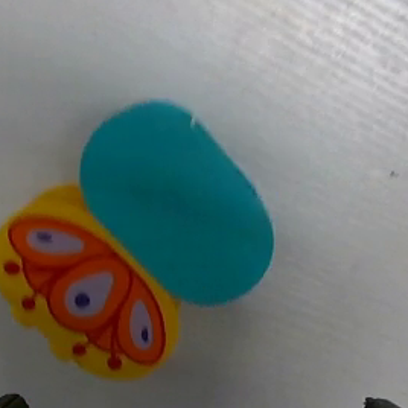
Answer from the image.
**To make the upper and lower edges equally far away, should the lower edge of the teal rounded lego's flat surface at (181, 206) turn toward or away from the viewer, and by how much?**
turn it 10° toward the viewer

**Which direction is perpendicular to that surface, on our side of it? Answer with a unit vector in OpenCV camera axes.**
x=0.02, y=0.18, z=-0.98

